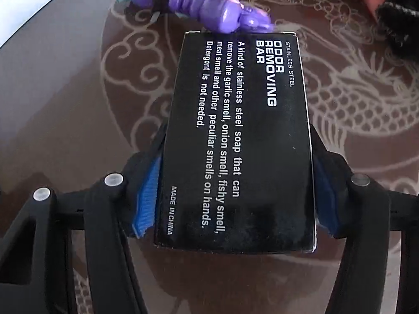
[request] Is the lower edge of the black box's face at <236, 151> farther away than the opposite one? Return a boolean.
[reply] False
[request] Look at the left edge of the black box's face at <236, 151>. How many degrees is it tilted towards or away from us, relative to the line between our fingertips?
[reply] 1° away
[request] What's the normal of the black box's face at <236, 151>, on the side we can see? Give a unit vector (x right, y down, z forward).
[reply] x=-0.10, y=-0.24, z=-0.97
